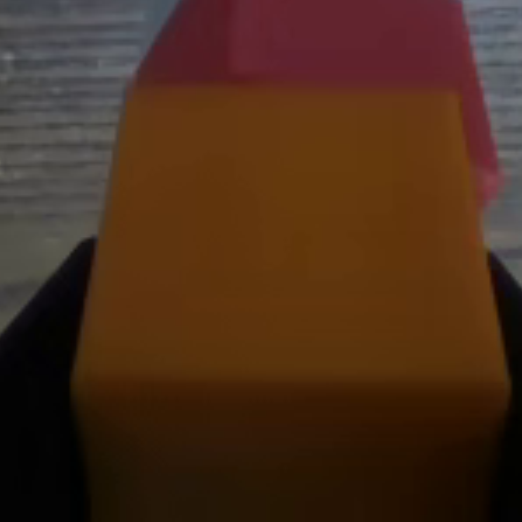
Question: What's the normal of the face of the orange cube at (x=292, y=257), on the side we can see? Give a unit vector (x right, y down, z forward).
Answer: (0.04, -0.54, -0.84)

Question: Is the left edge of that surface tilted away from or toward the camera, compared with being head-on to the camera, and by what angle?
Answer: 4 deg toward

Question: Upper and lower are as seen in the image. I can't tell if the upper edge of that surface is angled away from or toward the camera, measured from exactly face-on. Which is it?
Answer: away

